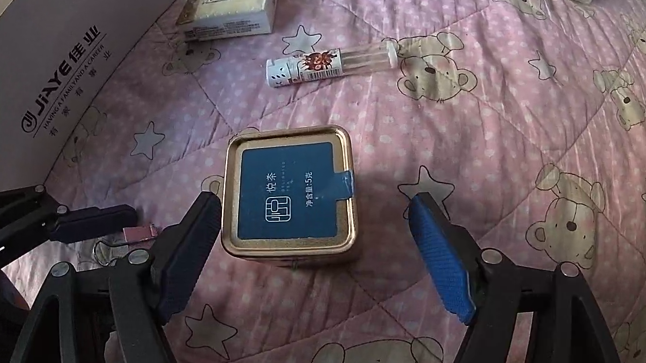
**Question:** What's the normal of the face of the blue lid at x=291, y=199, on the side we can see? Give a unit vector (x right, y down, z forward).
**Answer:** x=-0.16, y=-0.29, z=-0.94

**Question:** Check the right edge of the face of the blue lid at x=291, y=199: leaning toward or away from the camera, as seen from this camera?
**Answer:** toward

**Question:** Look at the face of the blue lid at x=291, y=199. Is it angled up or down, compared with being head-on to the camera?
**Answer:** up

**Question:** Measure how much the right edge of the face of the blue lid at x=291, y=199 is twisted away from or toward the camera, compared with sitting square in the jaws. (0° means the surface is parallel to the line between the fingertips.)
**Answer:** 11 deg toward

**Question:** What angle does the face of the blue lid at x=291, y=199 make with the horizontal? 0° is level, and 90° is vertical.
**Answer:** 2 deg

